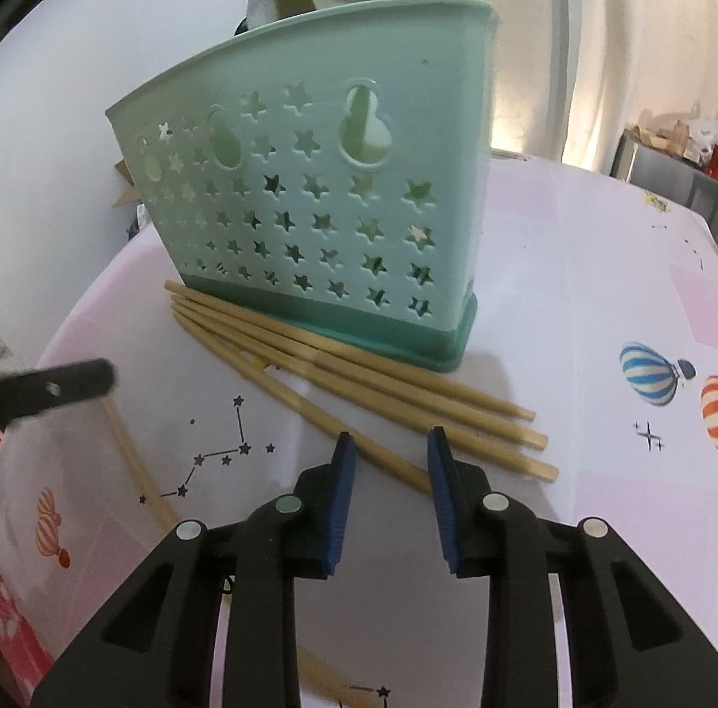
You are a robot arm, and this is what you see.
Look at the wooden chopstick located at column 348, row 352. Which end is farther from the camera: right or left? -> Left
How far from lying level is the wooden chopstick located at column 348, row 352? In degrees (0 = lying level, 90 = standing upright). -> 4 deg
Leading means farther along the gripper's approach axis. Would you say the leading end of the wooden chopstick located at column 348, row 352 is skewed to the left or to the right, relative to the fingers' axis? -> Left
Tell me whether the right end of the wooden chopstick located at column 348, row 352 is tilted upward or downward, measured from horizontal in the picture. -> Down
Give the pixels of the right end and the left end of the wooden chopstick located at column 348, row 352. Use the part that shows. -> column 534, row 418 and column 164, row 284
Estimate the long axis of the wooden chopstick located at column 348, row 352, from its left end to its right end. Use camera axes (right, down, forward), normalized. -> (0.89, 0.32, -0.31)
